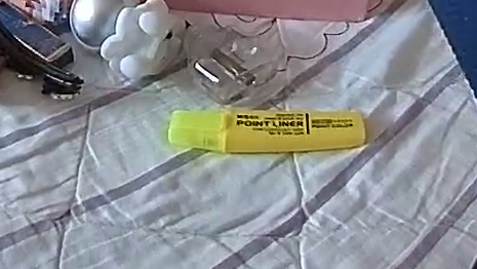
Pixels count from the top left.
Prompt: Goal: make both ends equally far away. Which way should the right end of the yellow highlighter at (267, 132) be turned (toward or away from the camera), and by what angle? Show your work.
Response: Ends: right (368, 129); left (166, 129)
Axis, left to right (right, down, forward): (1.00, 0.04, 0.02)
Result: Turn it toward the camera by 4 degrees.

